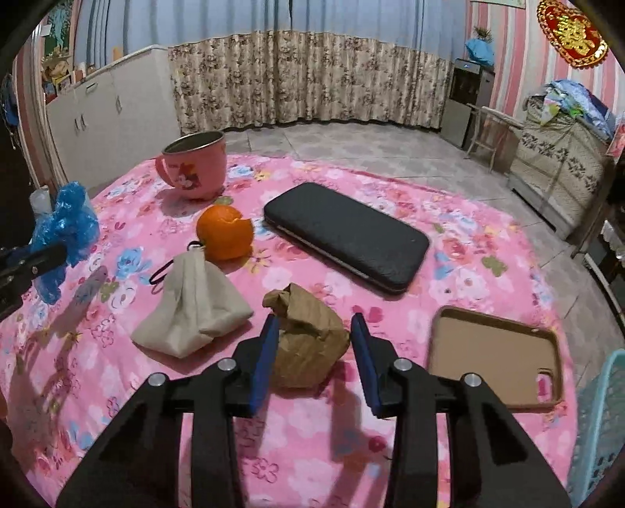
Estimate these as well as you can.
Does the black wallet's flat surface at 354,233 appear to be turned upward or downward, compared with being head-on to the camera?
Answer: up
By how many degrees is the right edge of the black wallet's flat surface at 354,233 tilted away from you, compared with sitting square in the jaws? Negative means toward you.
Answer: 1
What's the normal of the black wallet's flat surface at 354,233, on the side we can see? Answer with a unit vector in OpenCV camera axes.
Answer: x=0.01, y=-0.68, z=-0.73
